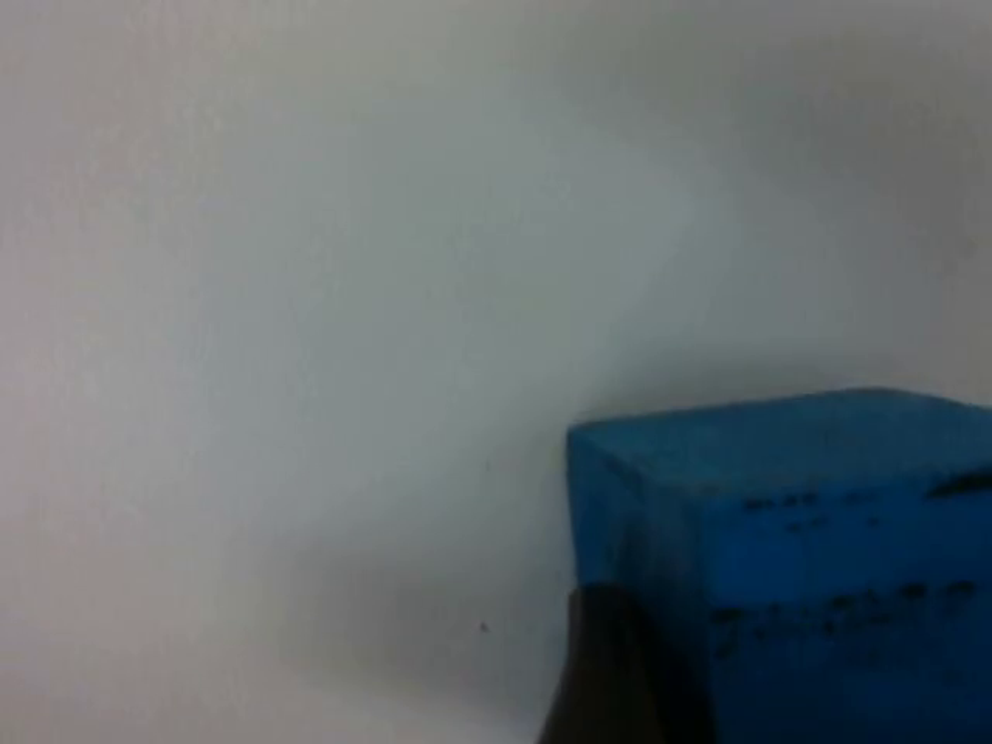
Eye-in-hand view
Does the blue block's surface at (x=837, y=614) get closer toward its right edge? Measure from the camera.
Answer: no
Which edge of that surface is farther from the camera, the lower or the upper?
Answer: lower
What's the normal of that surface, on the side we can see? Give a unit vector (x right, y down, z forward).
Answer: (0.12, 0.07, -0.99)
